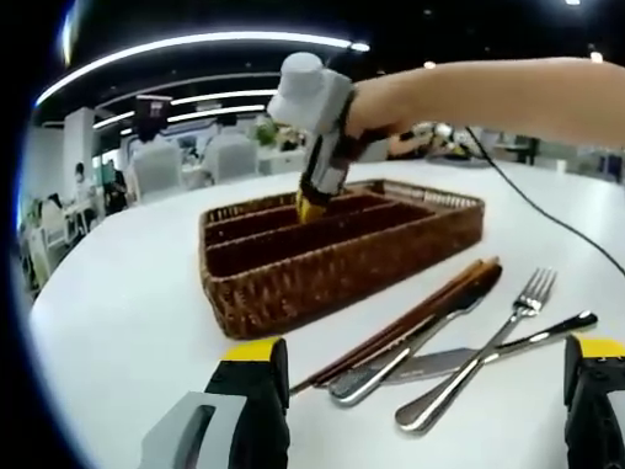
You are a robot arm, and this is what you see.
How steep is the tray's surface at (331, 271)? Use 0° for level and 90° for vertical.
85 degrees
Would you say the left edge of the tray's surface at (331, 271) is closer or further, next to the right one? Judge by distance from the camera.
closer
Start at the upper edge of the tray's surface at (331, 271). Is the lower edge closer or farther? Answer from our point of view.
farther
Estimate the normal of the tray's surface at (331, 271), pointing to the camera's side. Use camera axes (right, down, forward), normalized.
x=0.38, y=0.20, z=-0.90
